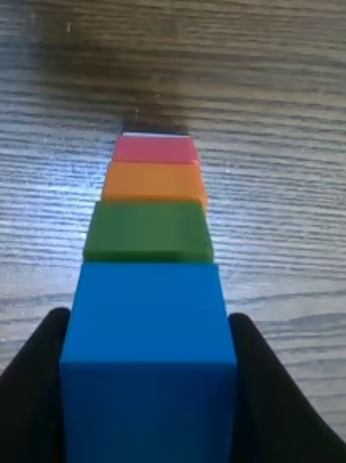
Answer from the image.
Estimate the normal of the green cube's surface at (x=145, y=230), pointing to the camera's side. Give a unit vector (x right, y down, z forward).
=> (0.01, -0.88, -0.48)
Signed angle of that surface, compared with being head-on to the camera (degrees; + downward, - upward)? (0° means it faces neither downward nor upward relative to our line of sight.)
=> -61
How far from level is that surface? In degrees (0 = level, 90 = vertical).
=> 85 degrees
